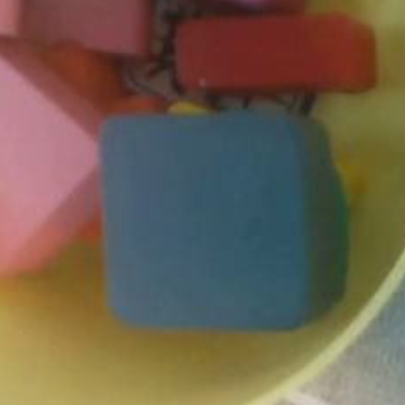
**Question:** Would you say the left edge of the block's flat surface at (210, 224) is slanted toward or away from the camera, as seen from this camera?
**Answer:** away from the camera

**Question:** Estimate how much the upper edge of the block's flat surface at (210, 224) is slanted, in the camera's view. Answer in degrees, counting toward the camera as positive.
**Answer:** 0

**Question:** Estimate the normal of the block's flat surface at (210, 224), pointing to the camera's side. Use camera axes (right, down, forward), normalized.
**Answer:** [-0.47, -0.01, -0.88]

